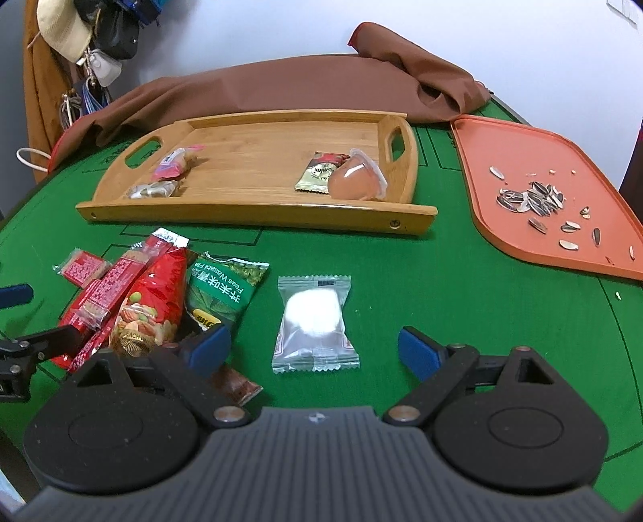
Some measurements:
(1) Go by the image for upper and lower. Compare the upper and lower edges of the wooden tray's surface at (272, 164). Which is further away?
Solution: The upper edge.
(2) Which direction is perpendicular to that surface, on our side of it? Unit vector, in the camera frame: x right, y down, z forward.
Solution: x=-0.04, y=-0.71, z=-0.70
